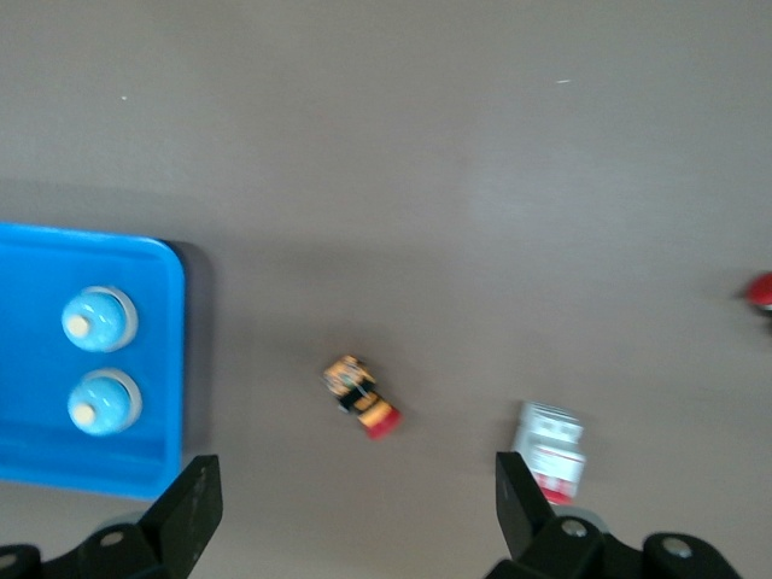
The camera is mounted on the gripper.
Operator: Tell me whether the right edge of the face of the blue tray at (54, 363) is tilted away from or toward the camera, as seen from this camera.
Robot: toward the camera
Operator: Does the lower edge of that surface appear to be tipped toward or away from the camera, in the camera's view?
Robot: away from the camera
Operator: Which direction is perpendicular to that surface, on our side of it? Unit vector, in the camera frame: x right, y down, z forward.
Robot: x=-0.11, y=0.15, z=-0.98
